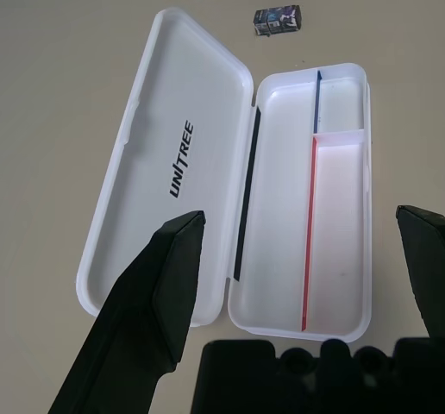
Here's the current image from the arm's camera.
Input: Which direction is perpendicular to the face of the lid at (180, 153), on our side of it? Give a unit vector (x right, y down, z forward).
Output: [0.73, -0.14, -0.67]
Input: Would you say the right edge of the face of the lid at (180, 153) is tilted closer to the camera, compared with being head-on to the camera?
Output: No
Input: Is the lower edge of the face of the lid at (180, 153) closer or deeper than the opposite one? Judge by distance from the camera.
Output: Closer
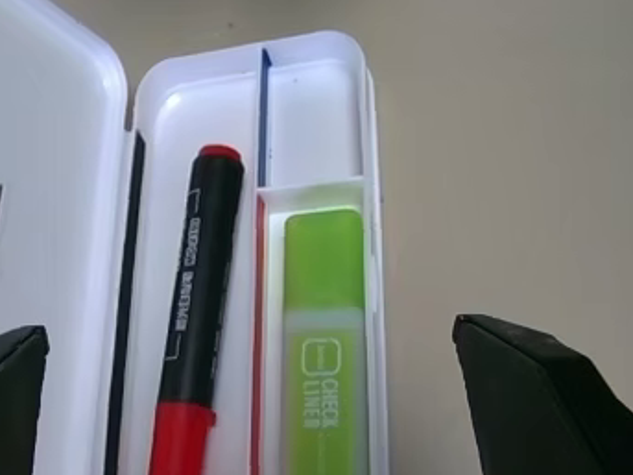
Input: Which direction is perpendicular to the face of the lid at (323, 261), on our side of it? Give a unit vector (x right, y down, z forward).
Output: [-0.16, -0.39, -0.91]
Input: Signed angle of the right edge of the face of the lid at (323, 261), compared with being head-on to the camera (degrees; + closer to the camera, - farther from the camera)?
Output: 9
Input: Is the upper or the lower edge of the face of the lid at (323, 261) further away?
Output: The upper edge
